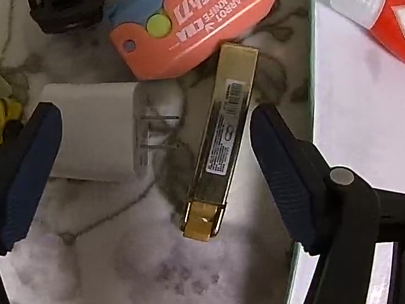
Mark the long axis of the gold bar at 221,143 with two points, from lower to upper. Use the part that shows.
197,240 and 240,44
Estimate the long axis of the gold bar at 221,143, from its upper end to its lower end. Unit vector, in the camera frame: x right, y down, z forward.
x=-0.20, y=0.97, z=0.10
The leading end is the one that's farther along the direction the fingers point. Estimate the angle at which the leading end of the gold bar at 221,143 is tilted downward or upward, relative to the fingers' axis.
61° up
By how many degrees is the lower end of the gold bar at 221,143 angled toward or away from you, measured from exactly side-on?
4° away
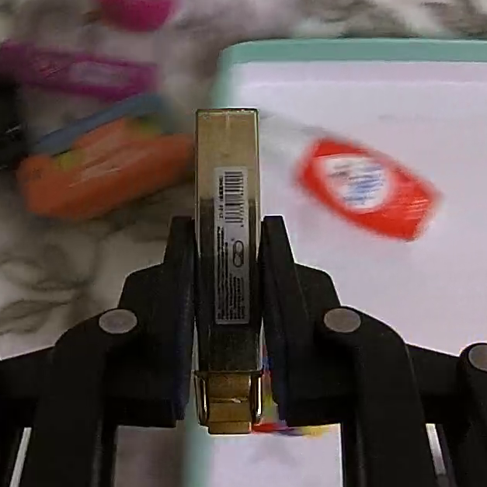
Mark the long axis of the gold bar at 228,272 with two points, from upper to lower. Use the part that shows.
227,109 and 229,433
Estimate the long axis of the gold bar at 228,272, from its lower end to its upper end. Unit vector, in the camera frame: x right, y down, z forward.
x=-0.01, y=-1.00, z=-0.04
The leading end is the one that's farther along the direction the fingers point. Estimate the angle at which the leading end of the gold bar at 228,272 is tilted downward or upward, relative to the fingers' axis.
61° up
